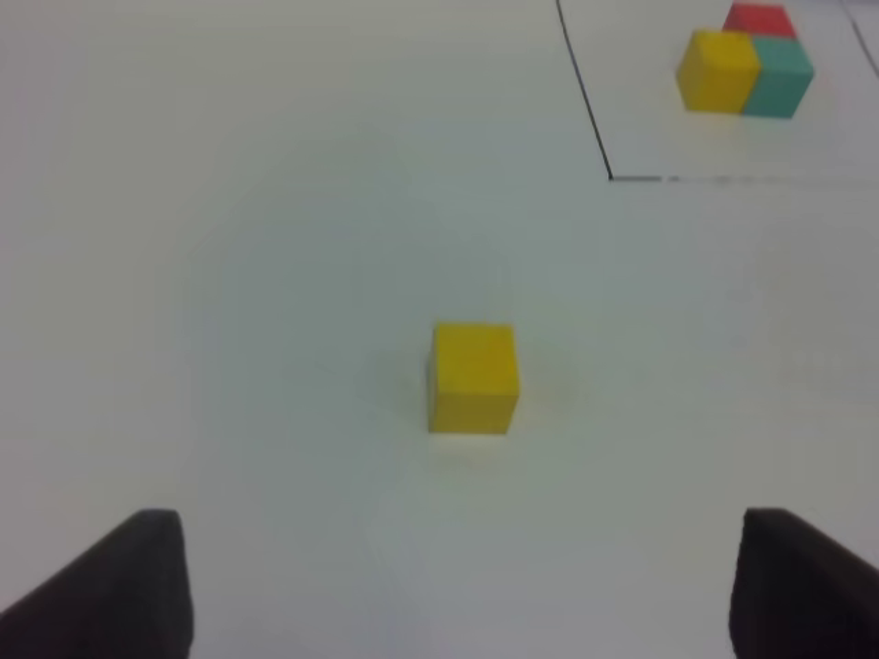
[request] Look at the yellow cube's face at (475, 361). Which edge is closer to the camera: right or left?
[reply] The left edge
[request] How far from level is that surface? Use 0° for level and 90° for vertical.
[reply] 2 degrees
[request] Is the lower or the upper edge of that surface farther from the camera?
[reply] The upper edge
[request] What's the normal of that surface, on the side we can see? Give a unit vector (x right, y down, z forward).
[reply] (0.10, -0.57, -0.82)
